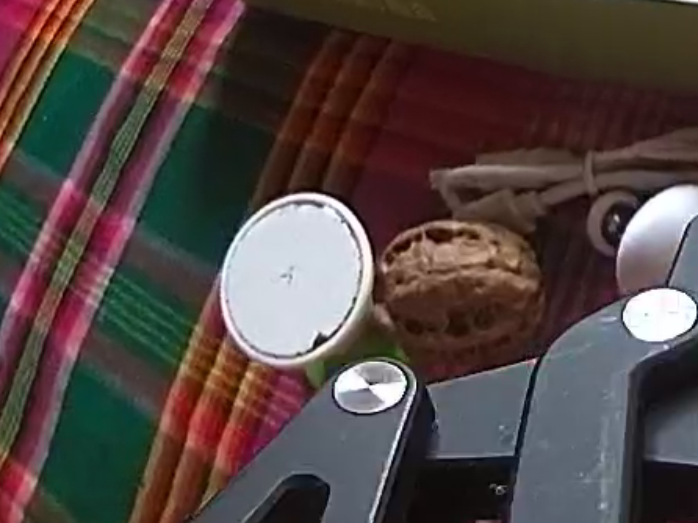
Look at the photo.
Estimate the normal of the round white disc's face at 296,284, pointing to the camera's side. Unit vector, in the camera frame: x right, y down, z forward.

[-0.48, -0.39, -0.79]

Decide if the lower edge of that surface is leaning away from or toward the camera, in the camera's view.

toward the camera

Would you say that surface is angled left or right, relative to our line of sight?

left

